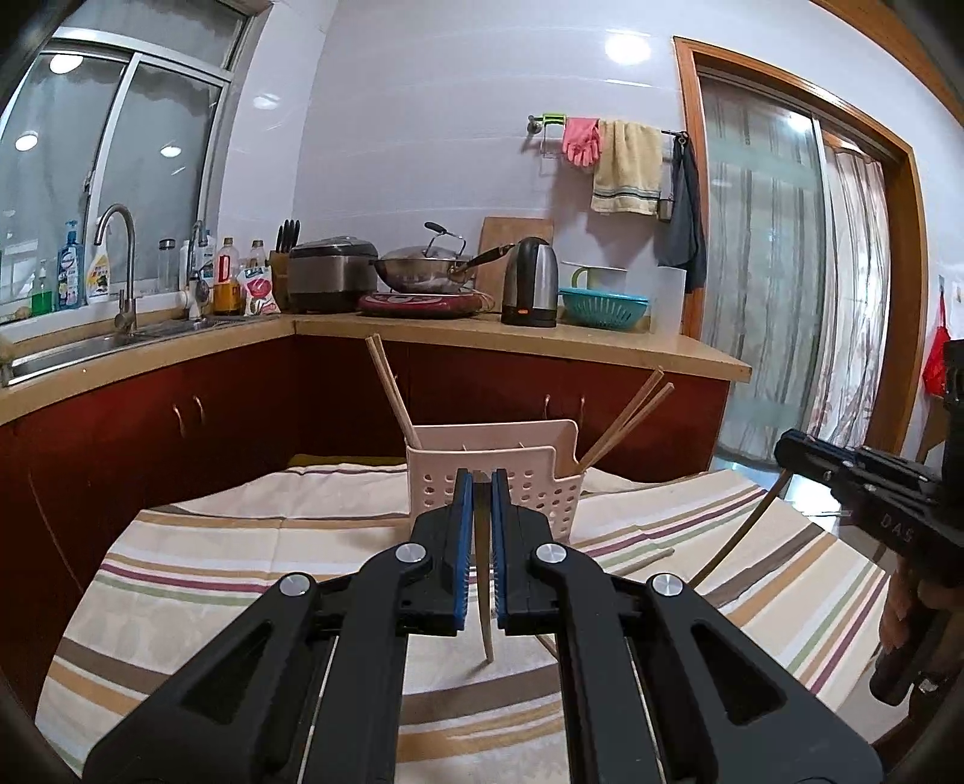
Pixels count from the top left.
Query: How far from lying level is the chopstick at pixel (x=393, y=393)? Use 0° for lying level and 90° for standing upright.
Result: 69°.
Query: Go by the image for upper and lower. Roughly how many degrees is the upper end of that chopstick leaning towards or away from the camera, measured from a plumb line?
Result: 3° away.
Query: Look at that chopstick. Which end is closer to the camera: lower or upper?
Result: Upper.
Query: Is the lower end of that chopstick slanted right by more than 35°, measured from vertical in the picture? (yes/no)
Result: No.
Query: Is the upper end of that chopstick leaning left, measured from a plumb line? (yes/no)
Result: Yes.
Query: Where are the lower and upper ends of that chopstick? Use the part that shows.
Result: (x=417, y=450) and (x=371, y=335)
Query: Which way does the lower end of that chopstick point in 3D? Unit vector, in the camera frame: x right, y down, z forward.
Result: (0.30, 0.90, 0.31)
